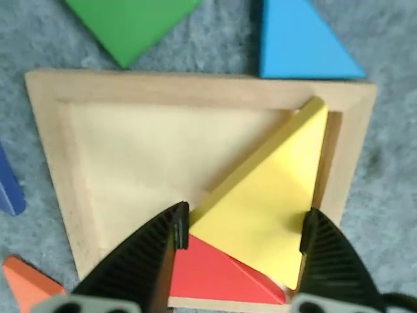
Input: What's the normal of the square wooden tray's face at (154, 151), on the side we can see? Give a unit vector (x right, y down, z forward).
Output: x=-0.10, y=0.47, z=-0.87
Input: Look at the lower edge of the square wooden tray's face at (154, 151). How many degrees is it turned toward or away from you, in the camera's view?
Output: 28 degrees away
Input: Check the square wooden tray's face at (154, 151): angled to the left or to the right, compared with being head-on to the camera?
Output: left
